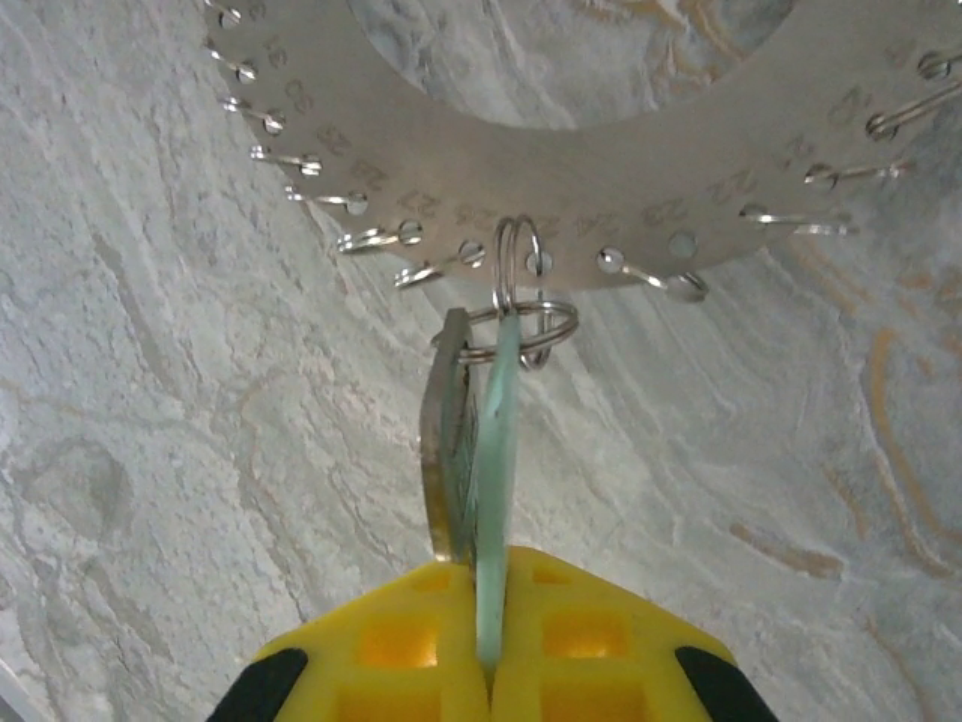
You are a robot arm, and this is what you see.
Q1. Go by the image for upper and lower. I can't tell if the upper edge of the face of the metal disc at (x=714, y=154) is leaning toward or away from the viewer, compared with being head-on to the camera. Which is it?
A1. away from the viewer

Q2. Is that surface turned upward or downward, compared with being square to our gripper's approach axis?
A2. upward

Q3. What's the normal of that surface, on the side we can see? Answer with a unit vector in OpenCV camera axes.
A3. x=-0.26, y=-0.21, z=-0.94

